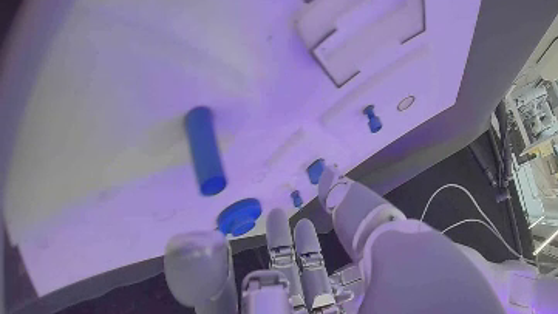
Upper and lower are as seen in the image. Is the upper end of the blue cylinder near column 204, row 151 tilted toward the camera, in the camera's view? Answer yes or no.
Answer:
no
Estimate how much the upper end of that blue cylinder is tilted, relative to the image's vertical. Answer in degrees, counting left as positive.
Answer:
11
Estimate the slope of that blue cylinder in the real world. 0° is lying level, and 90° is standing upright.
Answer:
88 deg
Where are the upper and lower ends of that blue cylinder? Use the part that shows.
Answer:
column 197, row 106 and column 214, row 194
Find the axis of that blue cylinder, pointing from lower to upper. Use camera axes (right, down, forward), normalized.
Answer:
(-0.34, -0.80, 0.49)
